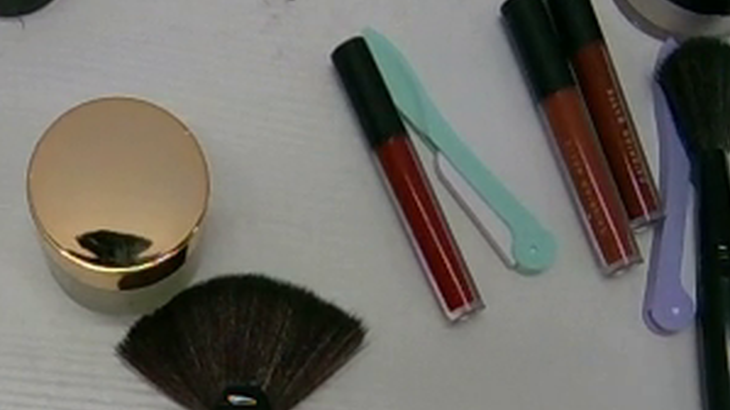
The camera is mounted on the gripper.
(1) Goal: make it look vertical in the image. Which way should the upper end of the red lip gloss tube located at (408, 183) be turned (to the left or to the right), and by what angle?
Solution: Turn it right by 24°
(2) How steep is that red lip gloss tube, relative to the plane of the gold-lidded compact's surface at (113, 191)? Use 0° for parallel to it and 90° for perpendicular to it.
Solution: 1°
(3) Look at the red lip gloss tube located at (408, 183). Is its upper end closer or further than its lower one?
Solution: Further
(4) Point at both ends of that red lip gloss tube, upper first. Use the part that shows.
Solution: (345, 43) and (467, 316)
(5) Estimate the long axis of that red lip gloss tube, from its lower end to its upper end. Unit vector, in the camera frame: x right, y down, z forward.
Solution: (-0.42, -0.87, 0.26)
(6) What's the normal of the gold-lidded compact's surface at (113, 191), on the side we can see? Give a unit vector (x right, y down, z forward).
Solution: (0.20, -0.35, -0.92)
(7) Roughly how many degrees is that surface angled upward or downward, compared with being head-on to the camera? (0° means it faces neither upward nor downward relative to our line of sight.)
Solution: Up by 22°
